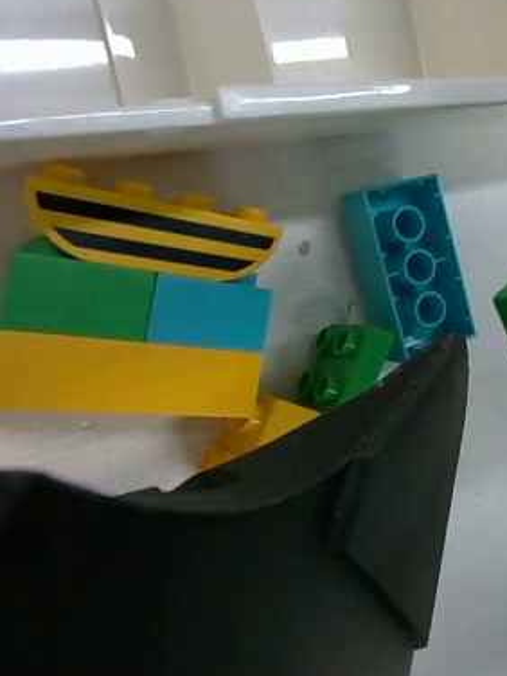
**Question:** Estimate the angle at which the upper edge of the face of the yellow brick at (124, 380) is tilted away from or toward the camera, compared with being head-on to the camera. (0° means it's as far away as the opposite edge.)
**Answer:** 5 degrees toward the camera

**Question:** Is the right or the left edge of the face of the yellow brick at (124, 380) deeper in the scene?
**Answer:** the right edge

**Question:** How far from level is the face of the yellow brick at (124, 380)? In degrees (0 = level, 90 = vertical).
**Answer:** 0 degrees

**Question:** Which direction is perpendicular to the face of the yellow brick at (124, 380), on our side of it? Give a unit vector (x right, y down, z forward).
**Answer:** (0.32, 0.04, -0.95)

